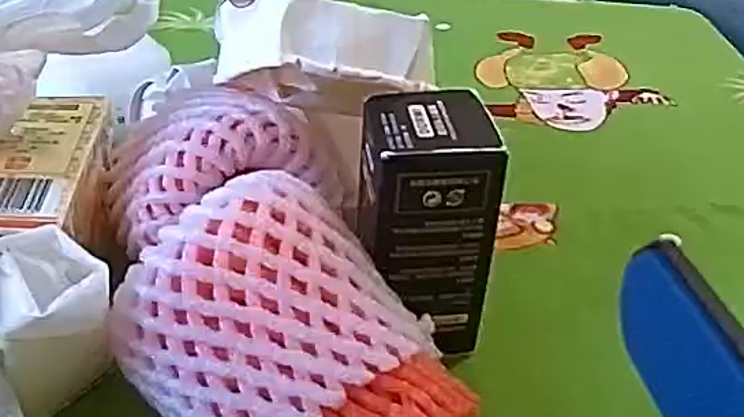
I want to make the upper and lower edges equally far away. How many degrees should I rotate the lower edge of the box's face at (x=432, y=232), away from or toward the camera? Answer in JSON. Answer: {"turn": "toward", "degrees": 35}
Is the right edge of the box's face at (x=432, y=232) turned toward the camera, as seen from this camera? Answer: no
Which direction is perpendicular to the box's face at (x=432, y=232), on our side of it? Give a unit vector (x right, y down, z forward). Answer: [0.13, 0.54, -0.83]
